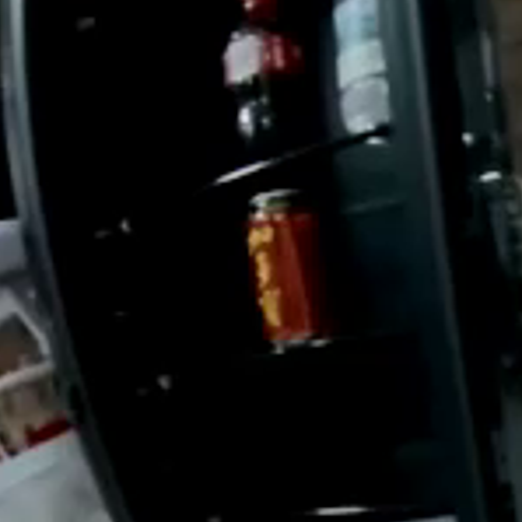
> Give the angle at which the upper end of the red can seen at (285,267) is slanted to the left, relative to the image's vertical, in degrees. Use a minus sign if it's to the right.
6
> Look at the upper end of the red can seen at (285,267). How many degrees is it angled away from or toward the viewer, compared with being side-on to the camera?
7 deg away from the viewer.
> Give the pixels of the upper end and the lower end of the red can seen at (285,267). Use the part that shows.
(279,192) and (294,340)
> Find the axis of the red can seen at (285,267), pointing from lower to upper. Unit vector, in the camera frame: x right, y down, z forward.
x=-0.11, y=-0.98, z=0.14
